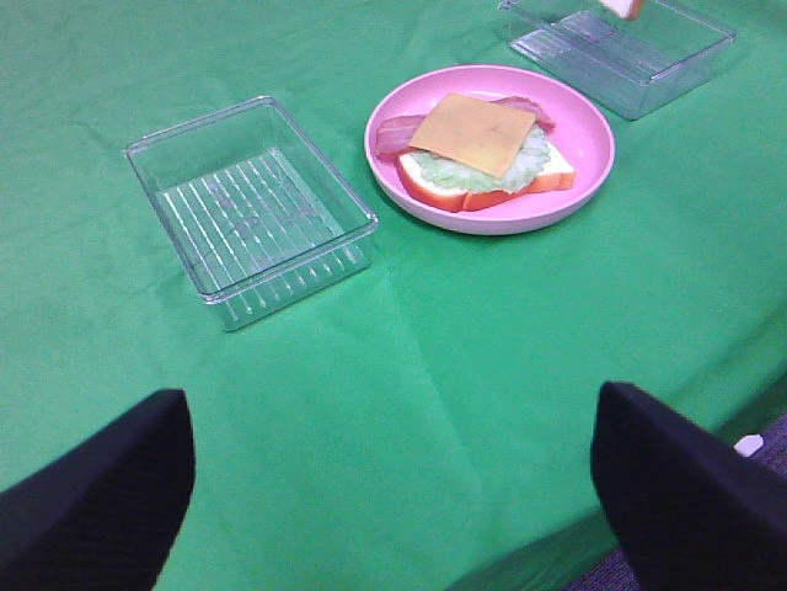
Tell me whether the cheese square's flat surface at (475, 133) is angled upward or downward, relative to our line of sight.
upward
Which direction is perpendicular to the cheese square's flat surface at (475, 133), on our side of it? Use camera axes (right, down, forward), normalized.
(-0.02, -0.58, -0.82)
